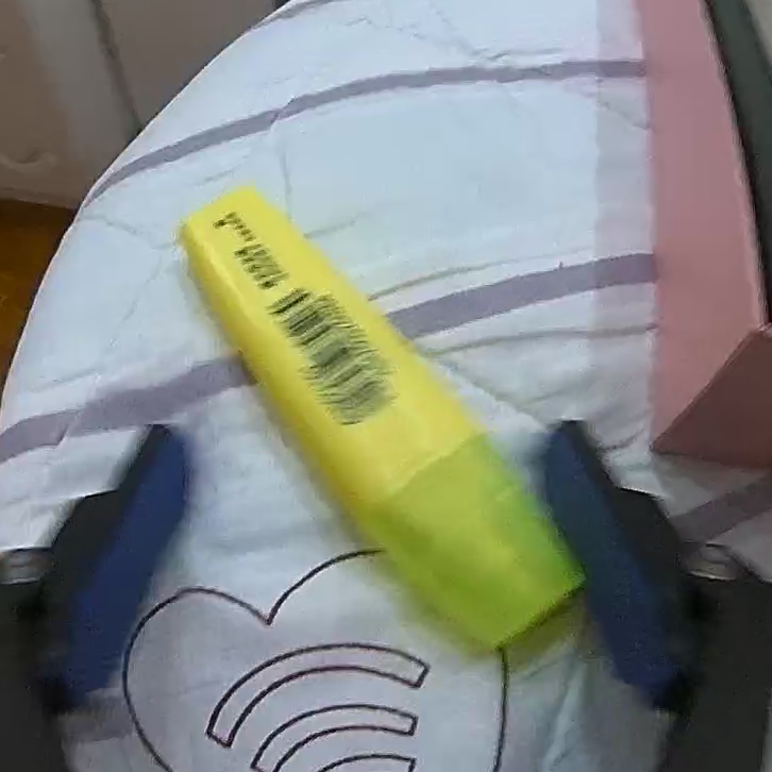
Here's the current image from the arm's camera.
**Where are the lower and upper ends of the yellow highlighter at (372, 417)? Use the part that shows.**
(547, 623) and (203, 203)

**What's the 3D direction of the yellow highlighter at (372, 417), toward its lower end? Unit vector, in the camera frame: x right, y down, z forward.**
[0.61, 0.72, -0.34]

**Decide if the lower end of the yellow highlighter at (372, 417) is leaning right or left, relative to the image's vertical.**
Right.

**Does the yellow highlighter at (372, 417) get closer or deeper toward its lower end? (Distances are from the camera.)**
Closer.

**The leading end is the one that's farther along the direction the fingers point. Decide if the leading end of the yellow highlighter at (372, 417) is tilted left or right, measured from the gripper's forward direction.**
Left.

